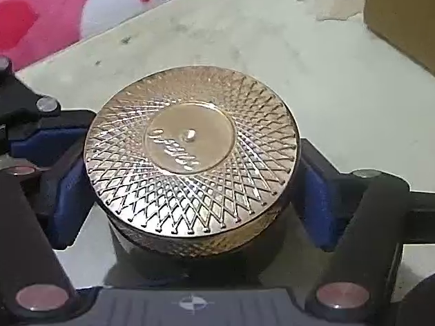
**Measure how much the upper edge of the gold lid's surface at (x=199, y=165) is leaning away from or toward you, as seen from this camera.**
Away from me by 29°

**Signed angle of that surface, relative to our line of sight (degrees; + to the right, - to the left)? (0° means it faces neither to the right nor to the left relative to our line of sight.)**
-2

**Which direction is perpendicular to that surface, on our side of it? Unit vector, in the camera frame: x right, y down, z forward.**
x=0.00, y=-0.49, z=-0.87

